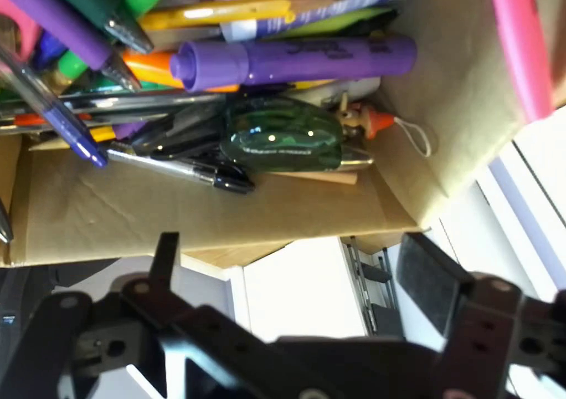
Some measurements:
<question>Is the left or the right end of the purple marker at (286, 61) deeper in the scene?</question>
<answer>right</answer>
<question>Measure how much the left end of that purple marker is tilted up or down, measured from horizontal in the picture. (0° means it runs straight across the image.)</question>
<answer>down by 4 degrees</answer>
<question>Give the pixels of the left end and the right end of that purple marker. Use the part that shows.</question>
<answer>(170, 69) and (416, 53)</answer>
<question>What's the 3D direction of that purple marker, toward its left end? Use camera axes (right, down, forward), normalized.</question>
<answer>(-0.83, 0.18, -0.52)</answer>
